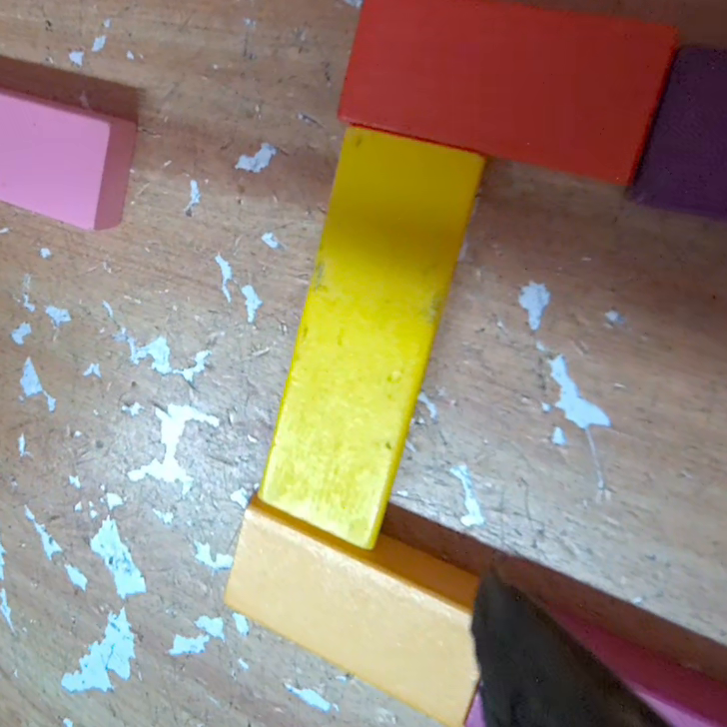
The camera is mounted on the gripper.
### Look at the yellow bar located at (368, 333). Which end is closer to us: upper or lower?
upper

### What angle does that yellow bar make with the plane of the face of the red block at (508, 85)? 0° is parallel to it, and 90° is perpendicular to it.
0°

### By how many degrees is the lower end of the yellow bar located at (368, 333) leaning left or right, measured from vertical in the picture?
left by 14°

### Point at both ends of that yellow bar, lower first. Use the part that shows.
(320, 530) and (416, 140)

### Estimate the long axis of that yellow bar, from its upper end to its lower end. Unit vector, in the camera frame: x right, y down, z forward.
[-0.26, 0.92, 0.29]

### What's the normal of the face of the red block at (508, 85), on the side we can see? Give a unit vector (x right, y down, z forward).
[-0.17, 0.25, -0.95]

